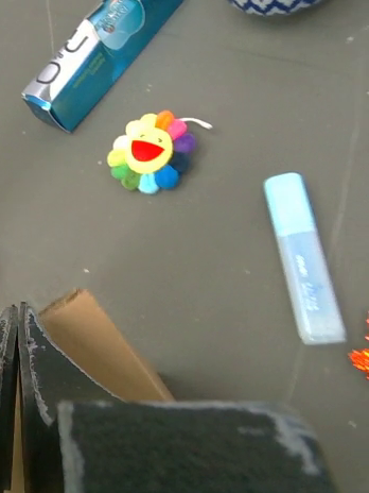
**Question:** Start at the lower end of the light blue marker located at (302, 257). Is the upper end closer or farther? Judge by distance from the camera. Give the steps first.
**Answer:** Ends: upper (282, 174); lower (324, 343)
Axis, lower to upper (right, down, forward): x=-0.13, y=-0.93, z=0.35
Result: Farther

